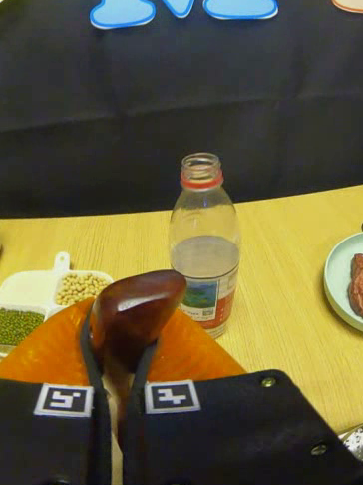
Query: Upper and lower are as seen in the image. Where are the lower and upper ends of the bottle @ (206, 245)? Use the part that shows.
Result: (210, 338) and (196, 153)
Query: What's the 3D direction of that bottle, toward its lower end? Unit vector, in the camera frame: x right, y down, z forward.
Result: (0.10, 0.87, 0.48)
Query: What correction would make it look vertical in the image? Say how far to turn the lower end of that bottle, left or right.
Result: turn it left by 4°
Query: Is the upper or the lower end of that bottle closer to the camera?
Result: the upper end
